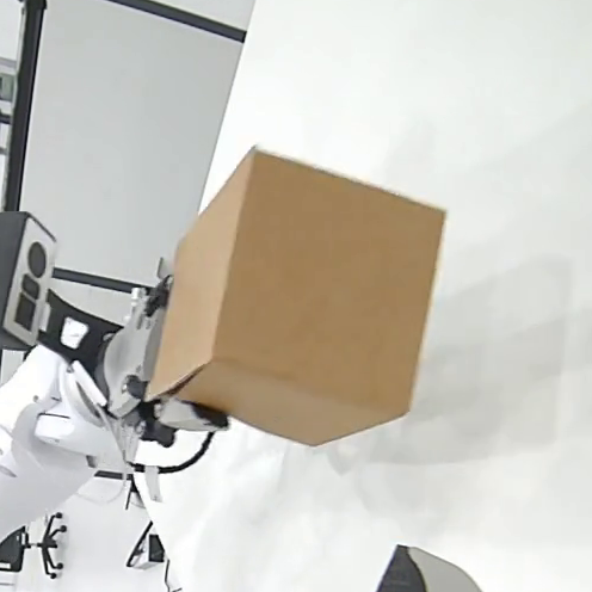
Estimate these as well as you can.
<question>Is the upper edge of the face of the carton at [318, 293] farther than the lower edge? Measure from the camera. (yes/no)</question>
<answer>yes</answer>
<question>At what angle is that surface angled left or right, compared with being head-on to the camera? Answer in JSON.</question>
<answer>{"direction": "right", "degrees": 17}</answer>
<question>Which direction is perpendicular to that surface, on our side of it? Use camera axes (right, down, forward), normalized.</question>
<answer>[0.25, -0.29, -0.92]</answer>
